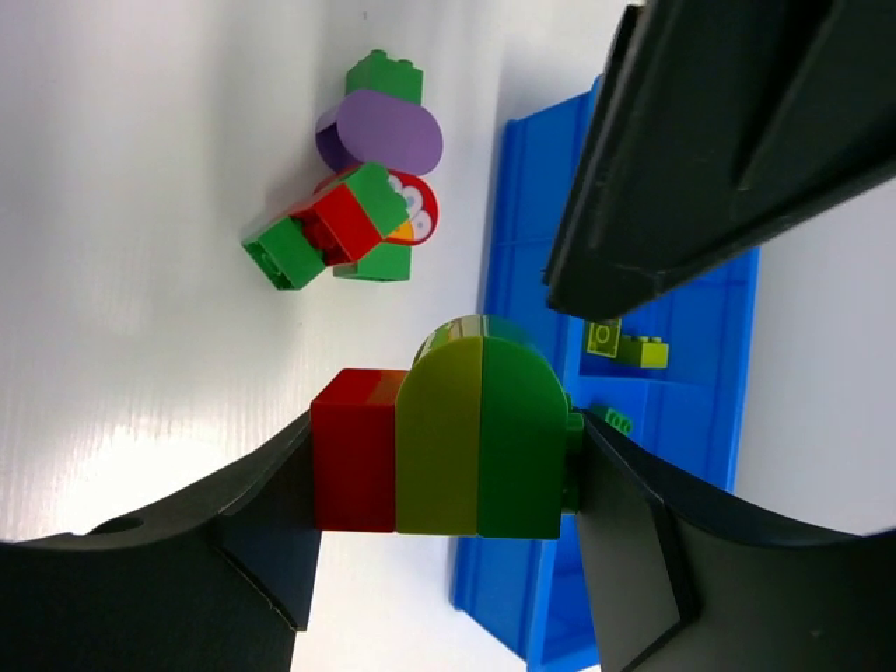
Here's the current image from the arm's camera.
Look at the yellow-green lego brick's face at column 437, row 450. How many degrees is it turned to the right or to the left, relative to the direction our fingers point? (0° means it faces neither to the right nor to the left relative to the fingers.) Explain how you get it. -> Normal (right, down, forward): [-0.08, 0.19, -0.98]
Fingers: [0.00, -0.75, 0.67]
Result: Left by 5 degrees.
